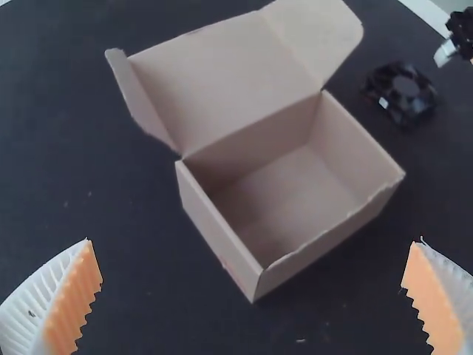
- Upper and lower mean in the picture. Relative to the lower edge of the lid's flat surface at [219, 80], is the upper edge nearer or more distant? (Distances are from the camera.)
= more distant
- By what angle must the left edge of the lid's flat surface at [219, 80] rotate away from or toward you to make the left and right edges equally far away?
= turn it away from me by 7 deg
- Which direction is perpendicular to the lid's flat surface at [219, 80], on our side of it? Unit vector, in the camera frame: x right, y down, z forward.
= (0.14, -0.32, -0.94)
